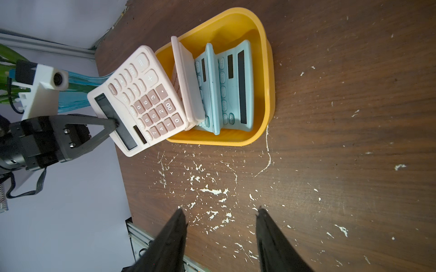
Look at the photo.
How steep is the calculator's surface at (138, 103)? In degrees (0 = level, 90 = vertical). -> 25°
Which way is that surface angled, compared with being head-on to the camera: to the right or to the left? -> to the left
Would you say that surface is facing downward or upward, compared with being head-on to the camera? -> downward
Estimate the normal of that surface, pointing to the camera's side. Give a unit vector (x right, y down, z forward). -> x=-0.20, y=0.35, z=-0.92
